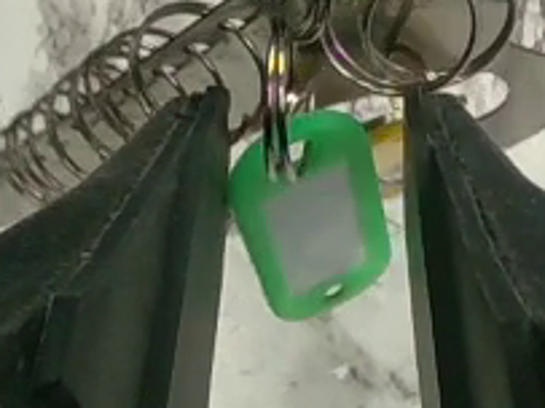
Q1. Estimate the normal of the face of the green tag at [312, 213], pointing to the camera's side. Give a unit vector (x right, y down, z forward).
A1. [0.17, 0.49, -0.85]

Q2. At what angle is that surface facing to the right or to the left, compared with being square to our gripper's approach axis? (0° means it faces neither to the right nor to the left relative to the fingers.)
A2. to the right by 16°

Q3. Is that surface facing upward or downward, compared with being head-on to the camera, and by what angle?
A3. downward by 31°

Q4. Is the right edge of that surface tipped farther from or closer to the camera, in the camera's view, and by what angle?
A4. farther from the camera by 14°

